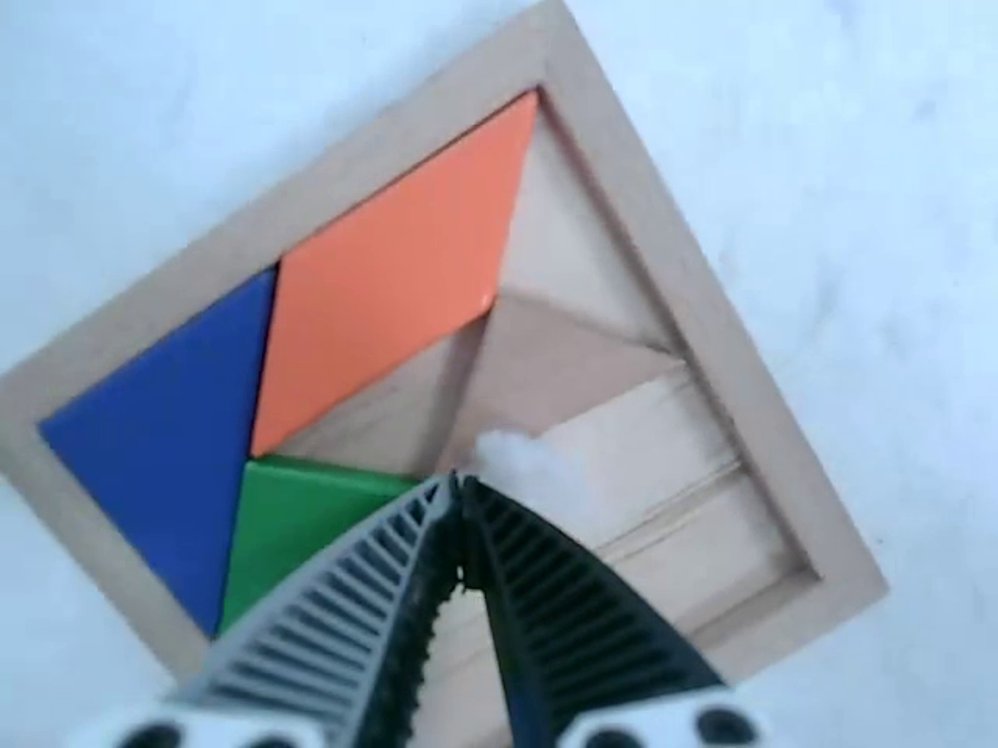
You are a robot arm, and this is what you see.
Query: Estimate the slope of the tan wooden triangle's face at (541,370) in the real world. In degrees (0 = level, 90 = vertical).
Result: 6 degrees.
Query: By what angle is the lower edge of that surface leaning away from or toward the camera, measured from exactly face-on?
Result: 15 degrees away.
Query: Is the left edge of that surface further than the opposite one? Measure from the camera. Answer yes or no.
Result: No.
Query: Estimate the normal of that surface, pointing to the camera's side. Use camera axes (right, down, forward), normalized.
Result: [0.09, 0.26, -0.96]
